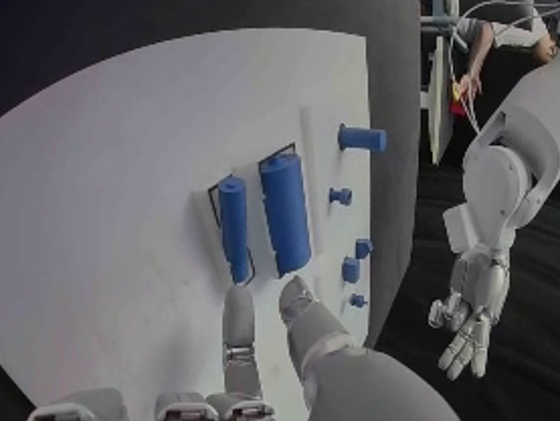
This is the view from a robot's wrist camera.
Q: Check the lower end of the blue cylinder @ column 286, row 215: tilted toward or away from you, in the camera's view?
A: Away from me
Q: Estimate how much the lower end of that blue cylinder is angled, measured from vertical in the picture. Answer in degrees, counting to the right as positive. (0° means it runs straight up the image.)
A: 10
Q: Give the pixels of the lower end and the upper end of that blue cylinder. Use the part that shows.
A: column 296, row 273 and column 276, row 156
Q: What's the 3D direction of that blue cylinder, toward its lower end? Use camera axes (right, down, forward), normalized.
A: x=0.20, y=0.91, z=0.37
